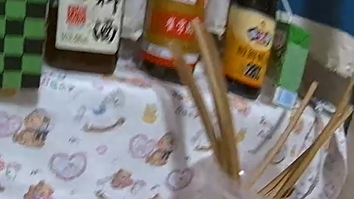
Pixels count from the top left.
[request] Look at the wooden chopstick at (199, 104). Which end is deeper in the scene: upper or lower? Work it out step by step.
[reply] Ends: lower (222, 167); upper (170, 42)
Axis, upper to lower (right, down, forward): [0.41, 0.89, 0.21]
Result: lower
